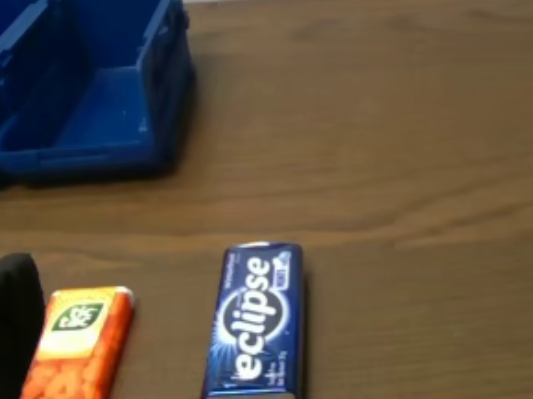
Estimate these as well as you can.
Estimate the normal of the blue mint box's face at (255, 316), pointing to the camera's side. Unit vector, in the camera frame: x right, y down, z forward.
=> x=-0.10, y=-0.73, z=-0.67
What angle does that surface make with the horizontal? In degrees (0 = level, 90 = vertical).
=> 1 degree
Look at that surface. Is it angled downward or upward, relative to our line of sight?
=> Up
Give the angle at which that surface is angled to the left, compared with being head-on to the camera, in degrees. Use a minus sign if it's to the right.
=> 8
